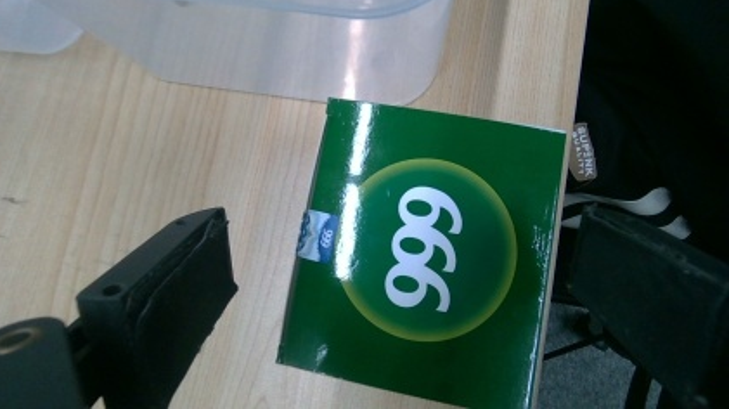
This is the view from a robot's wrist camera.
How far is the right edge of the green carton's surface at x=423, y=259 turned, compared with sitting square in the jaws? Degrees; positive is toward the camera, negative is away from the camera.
6

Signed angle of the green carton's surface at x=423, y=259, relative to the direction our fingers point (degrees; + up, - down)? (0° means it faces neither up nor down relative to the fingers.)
25

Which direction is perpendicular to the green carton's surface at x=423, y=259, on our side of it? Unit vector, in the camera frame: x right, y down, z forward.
(-0.09, -0.12, -0.99)

